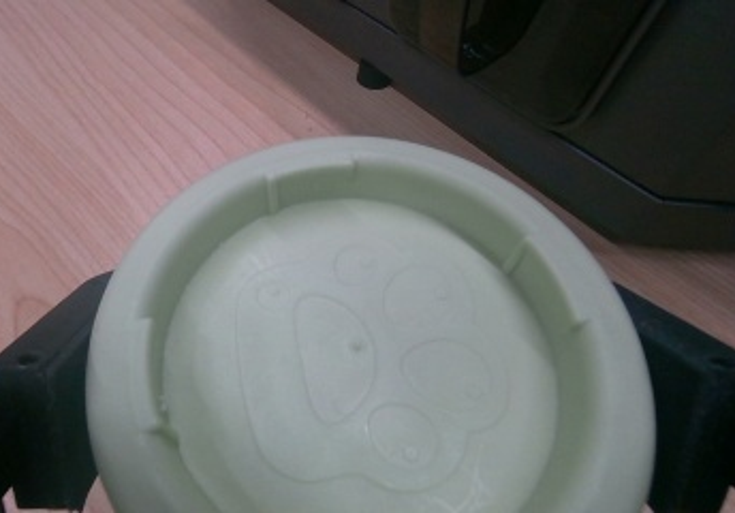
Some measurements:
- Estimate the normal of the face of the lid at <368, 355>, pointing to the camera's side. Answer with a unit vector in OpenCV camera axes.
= (0.15, -0.47, -0.87)
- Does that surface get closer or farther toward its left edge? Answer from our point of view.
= closer
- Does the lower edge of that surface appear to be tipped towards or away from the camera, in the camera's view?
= towards
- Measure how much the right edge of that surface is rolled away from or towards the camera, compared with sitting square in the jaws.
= away by 1 deg
